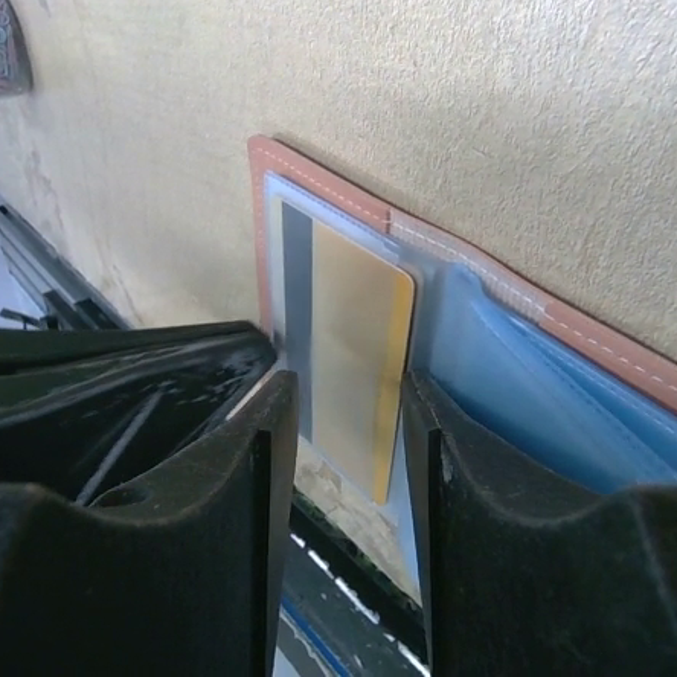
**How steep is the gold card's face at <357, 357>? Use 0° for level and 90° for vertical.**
3 degrees

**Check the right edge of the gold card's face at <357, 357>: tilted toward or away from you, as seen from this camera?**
toward me

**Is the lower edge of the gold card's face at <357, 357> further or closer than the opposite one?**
further

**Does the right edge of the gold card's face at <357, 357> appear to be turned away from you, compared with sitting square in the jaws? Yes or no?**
no

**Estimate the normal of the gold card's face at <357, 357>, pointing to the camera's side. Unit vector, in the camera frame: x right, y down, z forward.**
[-0.76, 0.40, -0.52]

